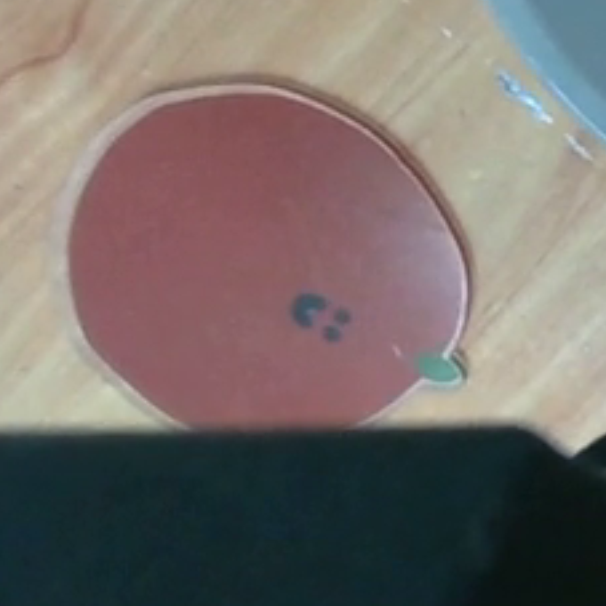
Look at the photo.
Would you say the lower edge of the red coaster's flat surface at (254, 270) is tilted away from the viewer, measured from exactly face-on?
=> yes
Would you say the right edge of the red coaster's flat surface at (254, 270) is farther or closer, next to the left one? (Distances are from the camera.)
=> closer
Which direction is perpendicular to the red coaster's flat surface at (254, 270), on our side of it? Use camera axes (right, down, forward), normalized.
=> (-0.49, 0.46, -0.74)
